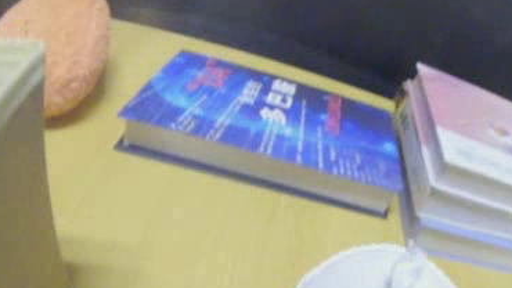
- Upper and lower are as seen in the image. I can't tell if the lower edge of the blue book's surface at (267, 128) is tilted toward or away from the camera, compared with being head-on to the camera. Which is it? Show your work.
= Normal (right, down, forward): x=0.24, y=-0.79, z=-0.57
Result: Toward the camera
